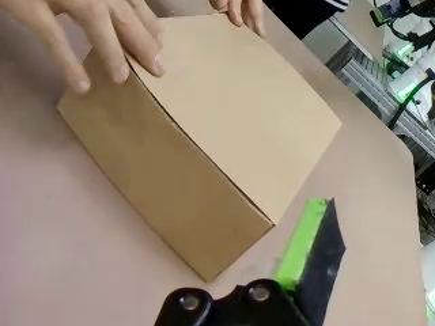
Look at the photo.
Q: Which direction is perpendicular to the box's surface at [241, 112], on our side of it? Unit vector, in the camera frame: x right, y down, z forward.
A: (0.59, -0.62, -0.52)
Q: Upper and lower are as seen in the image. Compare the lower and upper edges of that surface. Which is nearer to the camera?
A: The lower edge
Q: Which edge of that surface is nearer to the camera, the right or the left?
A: The left edge
